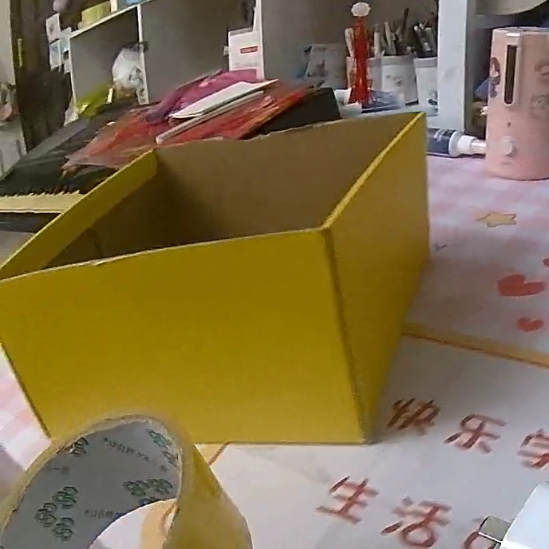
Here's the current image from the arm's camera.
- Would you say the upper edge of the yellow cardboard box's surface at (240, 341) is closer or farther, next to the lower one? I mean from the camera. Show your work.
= Normal (right, down, forward): x=-0.33, y=0.49, z=-0.81
Result: closer
